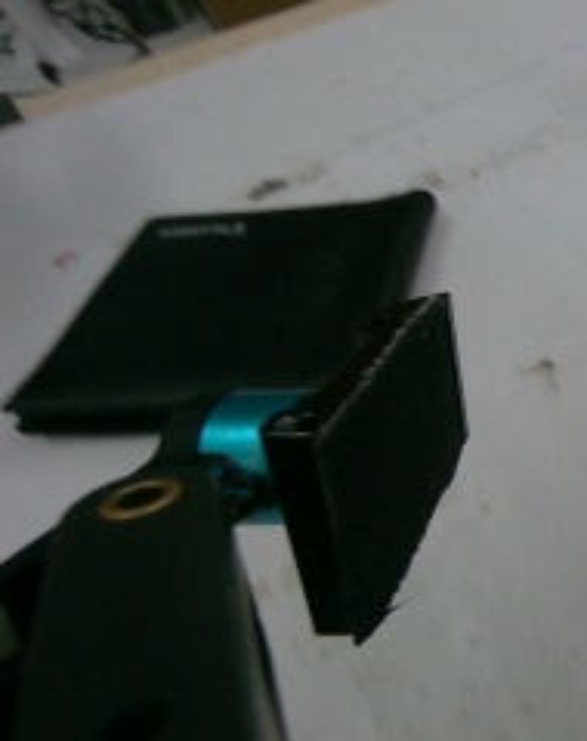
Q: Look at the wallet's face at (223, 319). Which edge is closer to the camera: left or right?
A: right
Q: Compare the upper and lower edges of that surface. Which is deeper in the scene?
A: upper
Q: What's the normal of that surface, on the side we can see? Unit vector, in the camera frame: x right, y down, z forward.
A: x=-0.41, y=-0.64, z=-0.65
